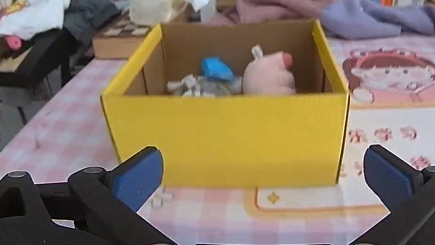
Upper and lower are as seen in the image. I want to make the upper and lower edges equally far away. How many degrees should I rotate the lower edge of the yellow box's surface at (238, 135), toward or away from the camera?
turn it 38° toward the camera
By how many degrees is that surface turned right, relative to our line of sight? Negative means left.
-4
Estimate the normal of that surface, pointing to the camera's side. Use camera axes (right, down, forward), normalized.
(-0.11, 0.59, -0.80)
